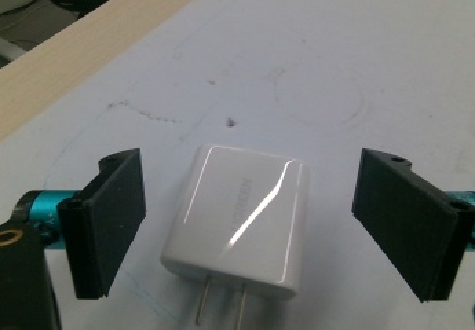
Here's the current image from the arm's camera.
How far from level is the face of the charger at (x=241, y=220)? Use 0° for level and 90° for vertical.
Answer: 1°
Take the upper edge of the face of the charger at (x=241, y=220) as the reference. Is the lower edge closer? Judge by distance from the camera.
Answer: yes
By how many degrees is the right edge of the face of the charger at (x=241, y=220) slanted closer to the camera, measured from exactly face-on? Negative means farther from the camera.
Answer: -2
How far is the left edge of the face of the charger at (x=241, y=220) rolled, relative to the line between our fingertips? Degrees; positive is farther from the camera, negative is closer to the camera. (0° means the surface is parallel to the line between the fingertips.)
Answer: 1
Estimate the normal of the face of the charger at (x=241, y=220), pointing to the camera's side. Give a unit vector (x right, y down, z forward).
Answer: x=0.02, y=-0.54, z=-0.84
